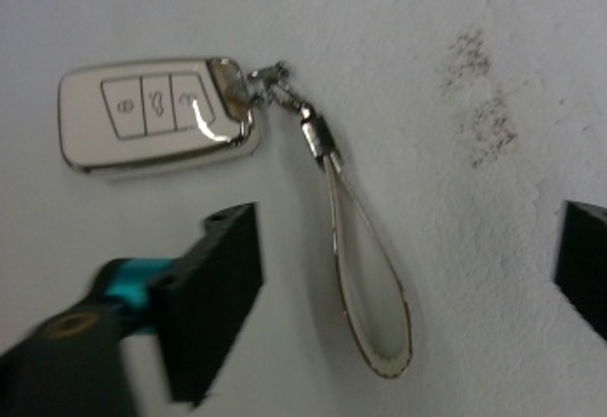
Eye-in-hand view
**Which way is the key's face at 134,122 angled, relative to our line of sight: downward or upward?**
Upward.

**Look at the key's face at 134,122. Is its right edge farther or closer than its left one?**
Closer.

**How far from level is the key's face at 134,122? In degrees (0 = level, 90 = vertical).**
4°.

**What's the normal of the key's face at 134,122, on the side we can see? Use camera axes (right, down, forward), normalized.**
x=-0.15, y=-0.15, z=-0.98

